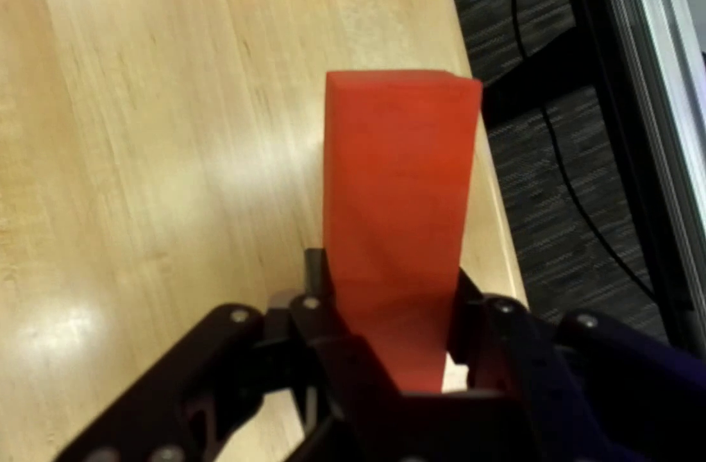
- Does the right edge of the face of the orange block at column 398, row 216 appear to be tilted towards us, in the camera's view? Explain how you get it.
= Normal (right, down, forward): (0.07, 0.38, -0.92)
Result: no
